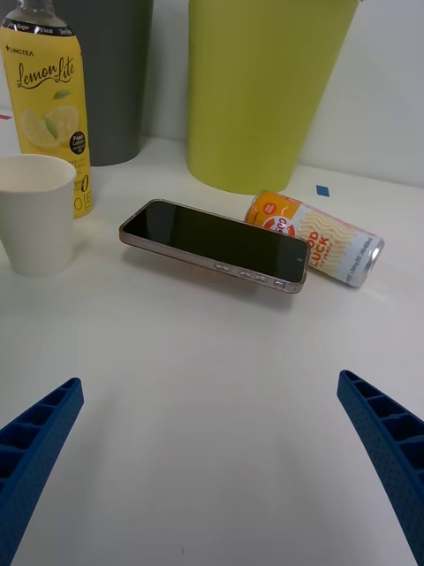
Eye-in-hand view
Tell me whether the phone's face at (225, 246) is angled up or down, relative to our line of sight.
Up.
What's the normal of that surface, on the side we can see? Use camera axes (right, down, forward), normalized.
x=0.15, y=-0.77, z=-0.62
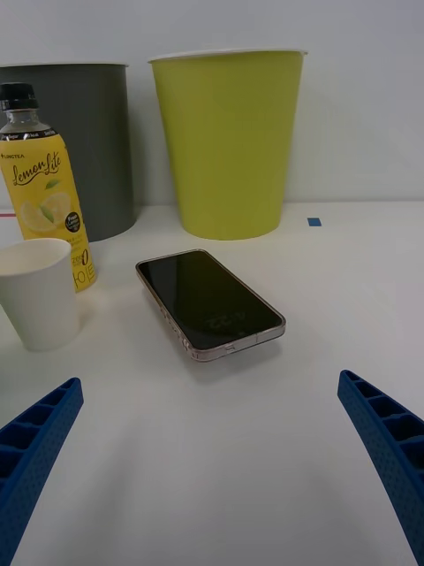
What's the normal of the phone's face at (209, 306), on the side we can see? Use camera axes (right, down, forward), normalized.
x=-0.05, y=-0.86, z=-0.51
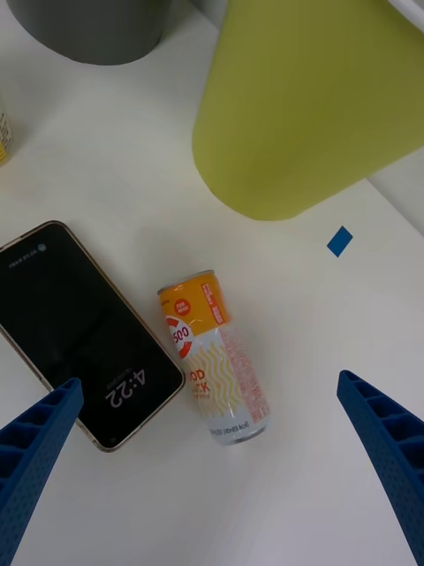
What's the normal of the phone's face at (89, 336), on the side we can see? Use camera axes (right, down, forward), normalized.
x=0.33, y=-0.22, z=-0.92
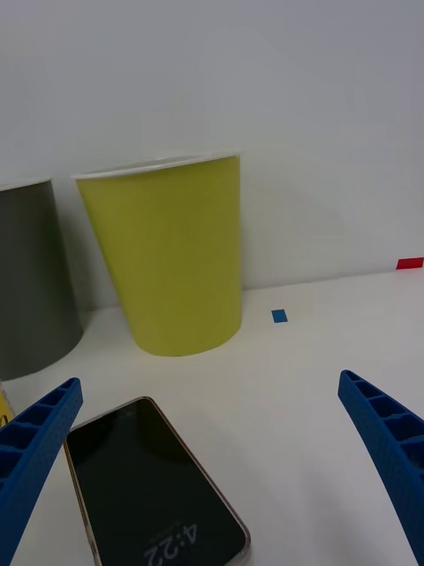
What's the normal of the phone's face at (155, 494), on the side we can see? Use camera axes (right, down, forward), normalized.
x=-0.13, y=-0.91, z=-0.39
